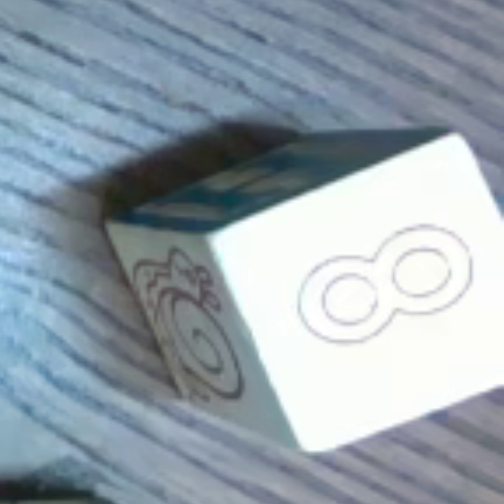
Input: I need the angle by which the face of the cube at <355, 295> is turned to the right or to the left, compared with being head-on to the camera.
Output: 28° right
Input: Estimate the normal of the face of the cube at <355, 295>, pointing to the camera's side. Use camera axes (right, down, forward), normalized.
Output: x=0.42, y=0.07, z=-0.91
